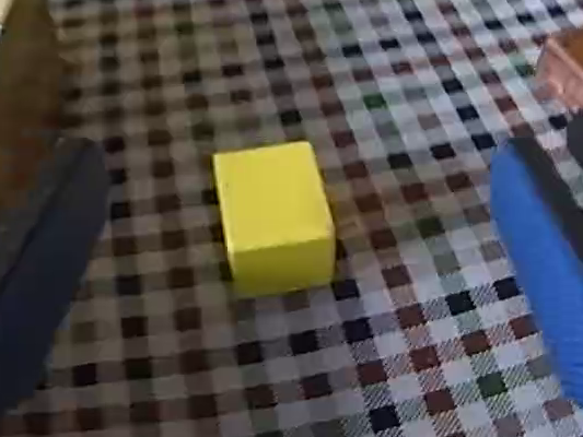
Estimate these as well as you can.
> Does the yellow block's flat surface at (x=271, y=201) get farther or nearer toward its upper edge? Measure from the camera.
Farther.
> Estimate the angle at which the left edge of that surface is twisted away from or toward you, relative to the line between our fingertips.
Away from me by 2°.
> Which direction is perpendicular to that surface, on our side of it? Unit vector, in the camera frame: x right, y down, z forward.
x=-0.02, y=-0.47, z=-0.88
